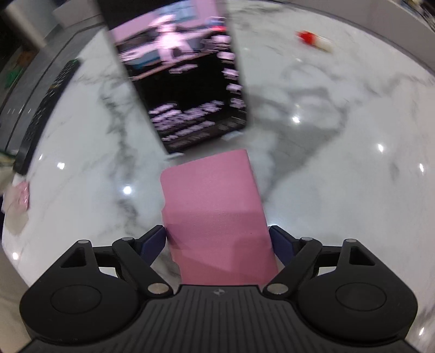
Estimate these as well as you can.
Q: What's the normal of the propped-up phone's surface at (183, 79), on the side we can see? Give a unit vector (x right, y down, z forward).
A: [0.17, 0.68, -0.71]
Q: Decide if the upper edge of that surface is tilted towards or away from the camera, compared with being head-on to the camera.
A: towards
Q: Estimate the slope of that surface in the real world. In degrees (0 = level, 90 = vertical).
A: 61°
